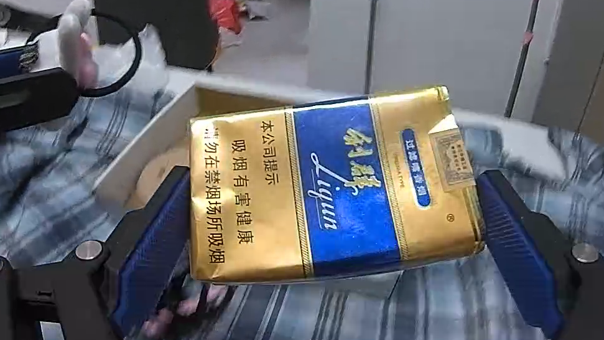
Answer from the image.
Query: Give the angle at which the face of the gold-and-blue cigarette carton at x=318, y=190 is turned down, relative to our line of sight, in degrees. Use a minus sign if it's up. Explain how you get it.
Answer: Normal (right, down, forward): (-0.06, -0.30, -0.95)
Result: -15
